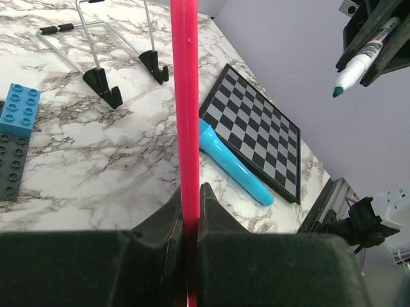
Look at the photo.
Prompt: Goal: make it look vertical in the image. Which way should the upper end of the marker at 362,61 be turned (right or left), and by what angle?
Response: Turn it left by 38 deg.

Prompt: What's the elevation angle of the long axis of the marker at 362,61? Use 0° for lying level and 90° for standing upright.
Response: 20 deg.

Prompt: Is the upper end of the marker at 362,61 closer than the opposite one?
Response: No.

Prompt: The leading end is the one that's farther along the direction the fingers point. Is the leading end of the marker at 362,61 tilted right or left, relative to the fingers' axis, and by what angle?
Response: Right by 39 deg.

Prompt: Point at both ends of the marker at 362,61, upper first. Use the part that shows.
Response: 397,17 and 334,97

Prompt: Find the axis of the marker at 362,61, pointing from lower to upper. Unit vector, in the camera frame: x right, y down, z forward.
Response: (0.64, -0.60, 0.49)

